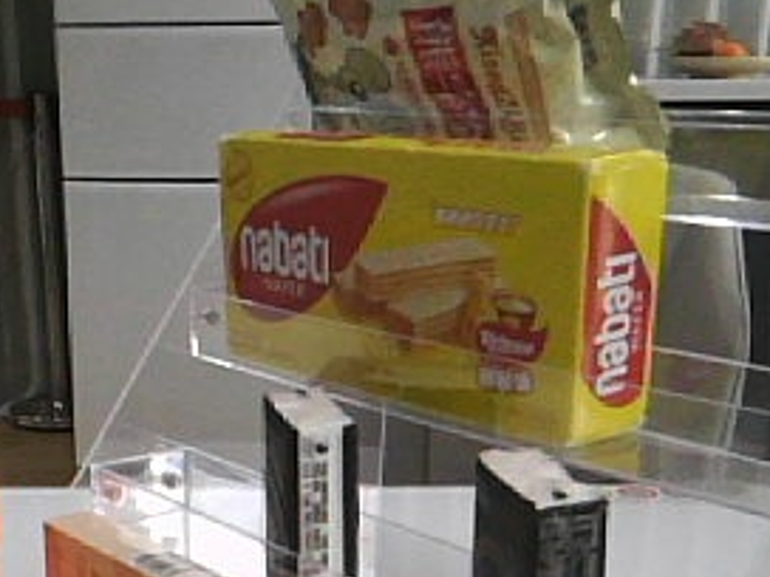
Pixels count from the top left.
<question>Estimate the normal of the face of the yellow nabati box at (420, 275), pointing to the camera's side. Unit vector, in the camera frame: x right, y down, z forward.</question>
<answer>[-0.75, 0.12, -0.65]</answer>
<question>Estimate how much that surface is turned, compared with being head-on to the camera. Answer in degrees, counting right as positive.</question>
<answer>-47</answer>
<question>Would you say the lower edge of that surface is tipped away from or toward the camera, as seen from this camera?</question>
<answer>away from the camera</answer>
